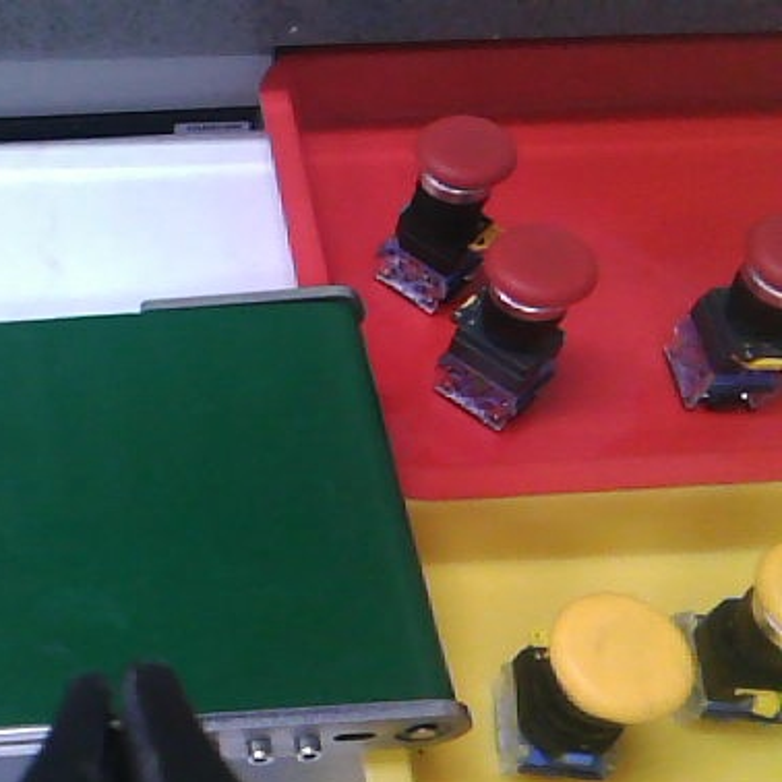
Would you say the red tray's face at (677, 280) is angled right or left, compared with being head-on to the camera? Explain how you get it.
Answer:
Normal (right, down, forward): x=0.19, y=-0.60, z=-0.78
Result: right
